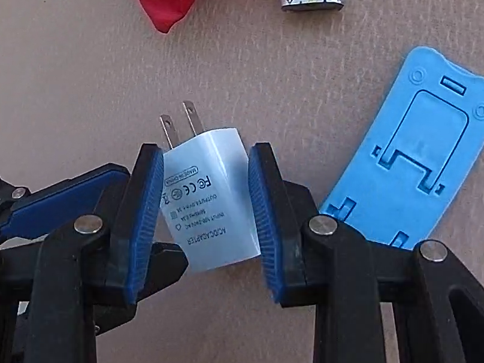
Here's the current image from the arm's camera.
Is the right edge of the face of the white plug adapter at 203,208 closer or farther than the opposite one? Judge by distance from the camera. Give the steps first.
Normal (right, down, forward): x=-0.40, y=0.23, z=-0.89
Result: Closer
